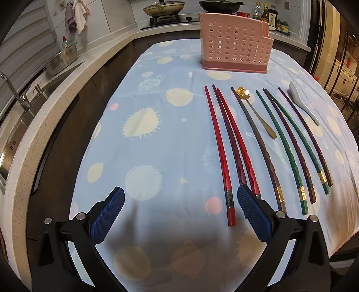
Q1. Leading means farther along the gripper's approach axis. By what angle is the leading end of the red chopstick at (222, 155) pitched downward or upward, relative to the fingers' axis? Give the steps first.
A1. Ends: upper (204, 85); lower (232, 226)
Axis, lower to upper (right, down, forward): x=-0.02, y=-0.84, z=0.55
Fingers: x=-0.01, y=-0.26, z=0.96
Result: upward by 41 deg

